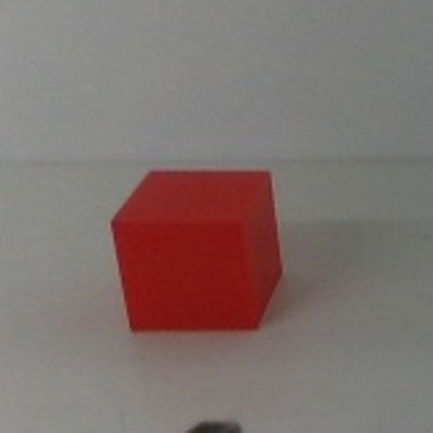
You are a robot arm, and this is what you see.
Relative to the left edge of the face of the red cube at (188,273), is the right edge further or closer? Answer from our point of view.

Closer

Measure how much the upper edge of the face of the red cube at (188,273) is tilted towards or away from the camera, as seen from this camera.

30 deg towards the camera

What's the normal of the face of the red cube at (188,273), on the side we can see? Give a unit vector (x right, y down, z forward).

(-0.21, 0.45, -0.87)

